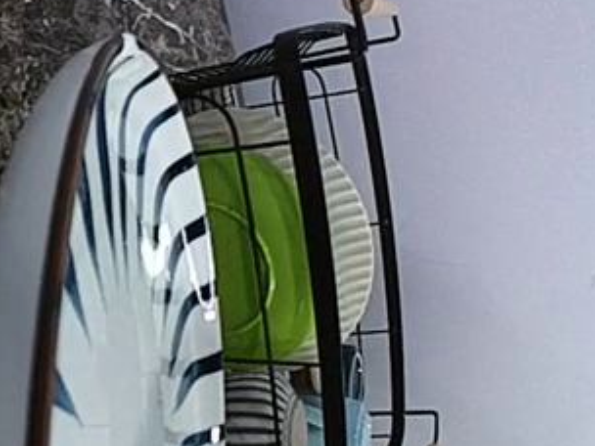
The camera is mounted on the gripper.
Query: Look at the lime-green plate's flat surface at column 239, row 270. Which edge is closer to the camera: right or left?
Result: right
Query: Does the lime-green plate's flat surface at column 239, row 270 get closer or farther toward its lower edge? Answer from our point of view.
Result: farther
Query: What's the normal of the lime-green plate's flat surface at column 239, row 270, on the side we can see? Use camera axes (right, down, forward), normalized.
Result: x=-0.18, y=0.22, z=-0.96
